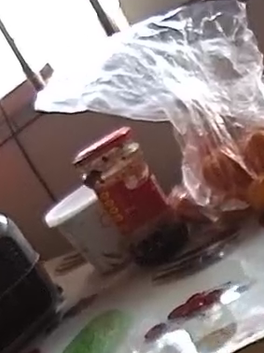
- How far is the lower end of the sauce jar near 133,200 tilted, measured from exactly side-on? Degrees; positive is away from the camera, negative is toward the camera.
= 12
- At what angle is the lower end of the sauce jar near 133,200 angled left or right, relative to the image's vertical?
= right by 29°
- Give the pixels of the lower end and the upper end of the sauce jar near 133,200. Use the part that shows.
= 167,261 and 99,139
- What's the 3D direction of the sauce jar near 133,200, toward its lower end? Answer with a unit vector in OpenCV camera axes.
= [0.49, 0.86, 0.16]
